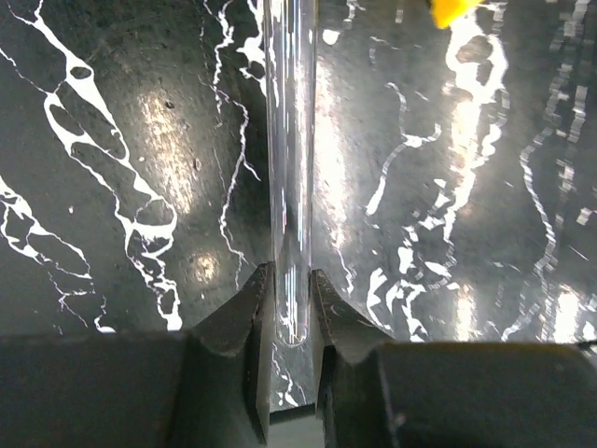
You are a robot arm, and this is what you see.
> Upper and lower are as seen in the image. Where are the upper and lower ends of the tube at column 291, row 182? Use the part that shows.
column 291, row 0 and column 292, row 345
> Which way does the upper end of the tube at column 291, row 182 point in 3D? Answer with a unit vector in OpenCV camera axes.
[0.01, -0.87, -0.49]
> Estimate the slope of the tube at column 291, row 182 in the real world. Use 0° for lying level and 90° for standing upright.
7°.
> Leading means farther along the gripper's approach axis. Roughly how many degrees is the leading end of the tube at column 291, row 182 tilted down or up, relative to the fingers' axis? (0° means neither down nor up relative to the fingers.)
Up by 70°.
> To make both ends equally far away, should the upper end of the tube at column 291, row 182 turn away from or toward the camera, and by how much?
Turn it away from the camera by 28°.
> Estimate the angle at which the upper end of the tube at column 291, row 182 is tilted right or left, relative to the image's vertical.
0°.
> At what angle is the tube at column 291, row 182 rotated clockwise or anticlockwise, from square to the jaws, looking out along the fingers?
0°.
